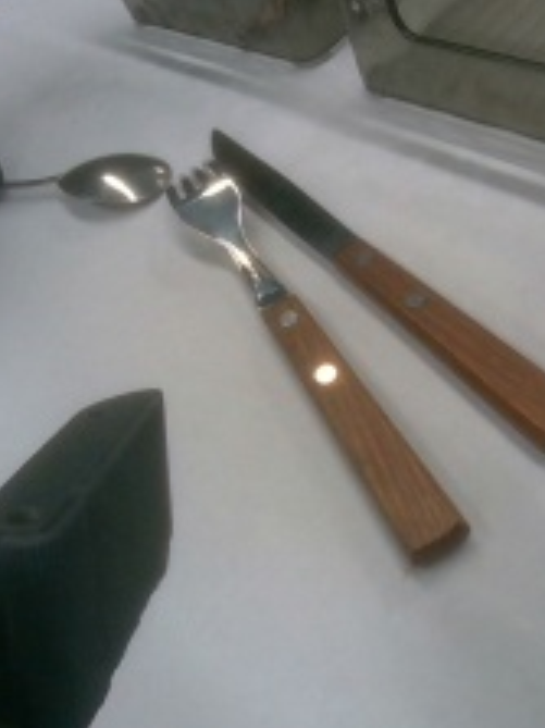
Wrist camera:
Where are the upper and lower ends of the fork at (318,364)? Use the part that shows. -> (186,172) and (446,551)
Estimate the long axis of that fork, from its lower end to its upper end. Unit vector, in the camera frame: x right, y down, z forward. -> x=-0.40, y=-0.64, z=0.66
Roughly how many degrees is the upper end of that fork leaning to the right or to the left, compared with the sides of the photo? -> 34° left
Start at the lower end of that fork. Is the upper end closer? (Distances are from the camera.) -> no
